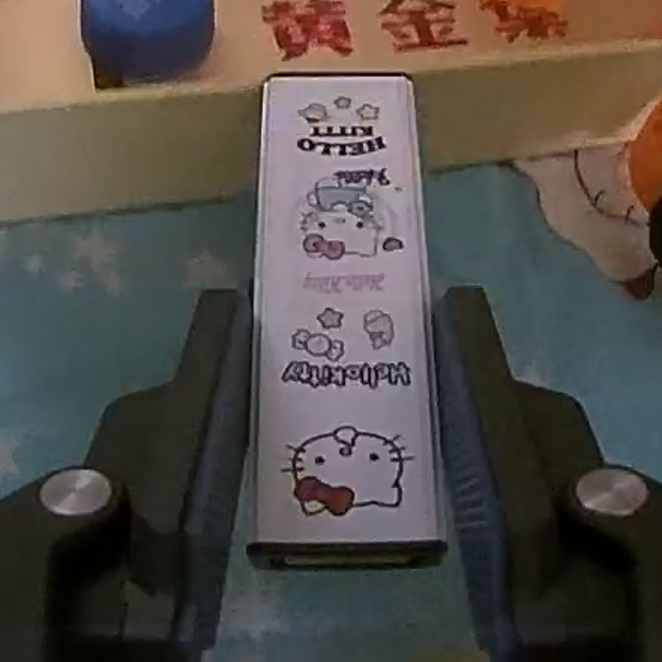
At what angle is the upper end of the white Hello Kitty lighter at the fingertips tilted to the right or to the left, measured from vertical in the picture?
left by 2°

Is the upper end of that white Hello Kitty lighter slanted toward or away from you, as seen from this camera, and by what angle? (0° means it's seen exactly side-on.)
away by 27°

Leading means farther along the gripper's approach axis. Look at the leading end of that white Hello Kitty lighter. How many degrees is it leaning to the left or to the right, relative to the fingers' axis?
left by 2°

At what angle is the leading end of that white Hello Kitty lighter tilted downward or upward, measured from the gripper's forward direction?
up by 35°

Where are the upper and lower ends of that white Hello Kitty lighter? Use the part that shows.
(338, 73) and (354, 565)

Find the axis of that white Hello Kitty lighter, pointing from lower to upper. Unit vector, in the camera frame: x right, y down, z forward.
x=-0.02, y=-0.91, z=0.41

